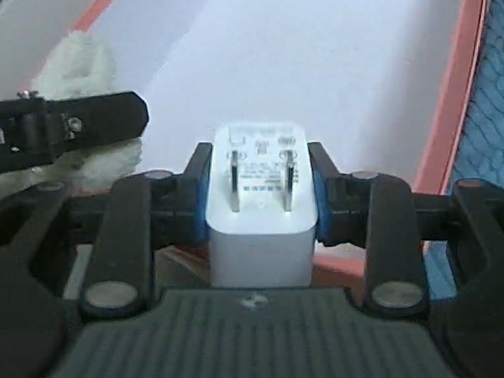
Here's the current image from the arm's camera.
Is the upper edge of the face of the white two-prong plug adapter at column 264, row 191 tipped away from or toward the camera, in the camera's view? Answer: away from the camera
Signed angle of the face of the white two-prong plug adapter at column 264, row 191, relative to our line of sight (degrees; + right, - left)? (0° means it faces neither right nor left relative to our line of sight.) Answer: -1
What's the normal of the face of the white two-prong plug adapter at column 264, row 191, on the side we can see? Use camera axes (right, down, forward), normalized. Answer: (-0.03, -0.63, -0.78)
